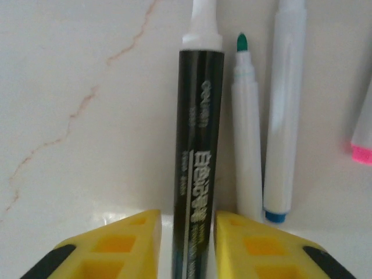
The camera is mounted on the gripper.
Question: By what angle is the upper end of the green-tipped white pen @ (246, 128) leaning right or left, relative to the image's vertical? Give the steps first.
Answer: Ends: upper (242, 32); lower (249, 221)
Result: 2 degrees left.

